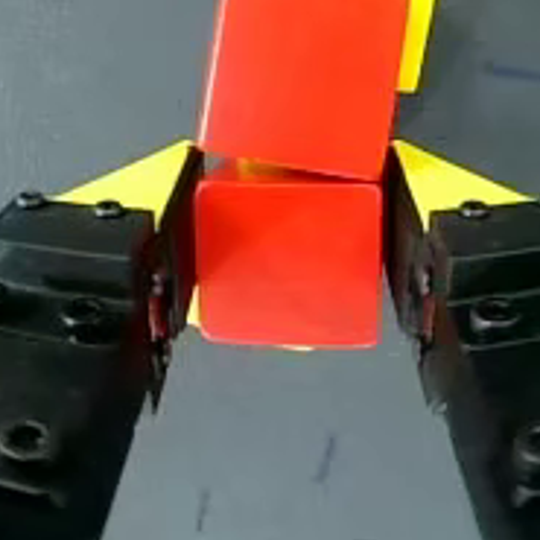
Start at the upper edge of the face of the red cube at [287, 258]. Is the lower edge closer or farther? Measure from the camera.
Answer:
Farther
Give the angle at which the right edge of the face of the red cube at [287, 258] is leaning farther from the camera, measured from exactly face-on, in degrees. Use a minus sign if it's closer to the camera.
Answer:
-6
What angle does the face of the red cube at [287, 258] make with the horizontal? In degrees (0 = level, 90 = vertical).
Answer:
5°
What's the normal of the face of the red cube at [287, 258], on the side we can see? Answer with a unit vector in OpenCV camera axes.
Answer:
[-0.11, 0.46, -0.88]
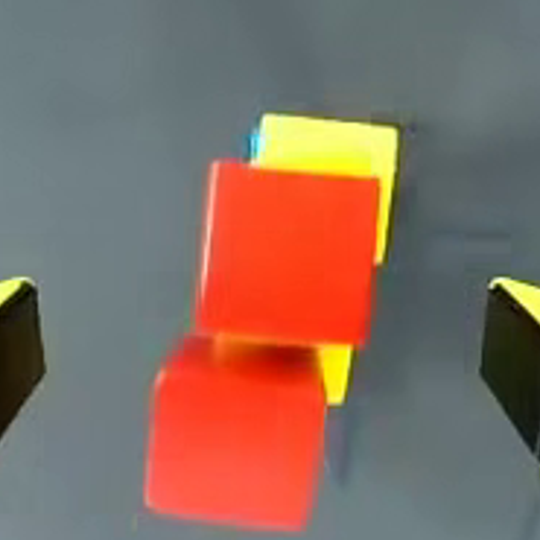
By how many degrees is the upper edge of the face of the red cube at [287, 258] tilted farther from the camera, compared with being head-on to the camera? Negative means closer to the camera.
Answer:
-4
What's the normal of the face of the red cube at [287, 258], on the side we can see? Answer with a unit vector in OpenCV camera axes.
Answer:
[-0.03, 0.09, -1.00]
